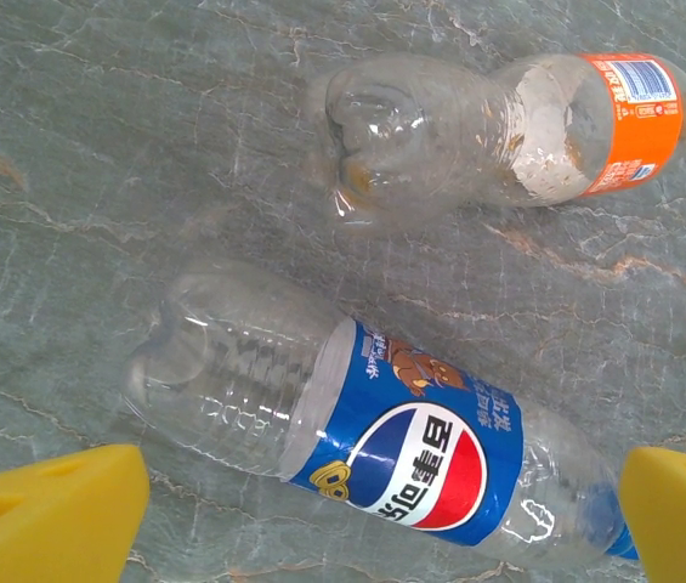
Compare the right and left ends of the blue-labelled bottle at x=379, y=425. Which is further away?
Right.

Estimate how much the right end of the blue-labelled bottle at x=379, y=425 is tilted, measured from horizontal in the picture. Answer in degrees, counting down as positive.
24

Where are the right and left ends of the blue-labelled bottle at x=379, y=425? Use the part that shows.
x=639, y=540 and x=149, y=321

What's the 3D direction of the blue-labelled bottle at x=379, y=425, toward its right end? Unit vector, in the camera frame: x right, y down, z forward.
x=0.87, y=0.46, z=0.20

